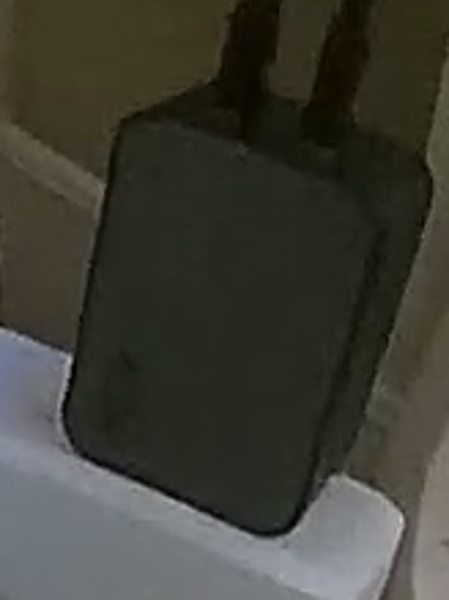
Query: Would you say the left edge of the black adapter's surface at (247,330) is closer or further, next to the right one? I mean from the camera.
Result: Further
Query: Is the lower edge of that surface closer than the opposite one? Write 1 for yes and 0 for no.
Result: 0
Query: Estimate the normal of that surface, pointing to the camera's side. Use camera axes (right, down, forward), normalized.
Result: [-0.30, 0.31, -0.90]
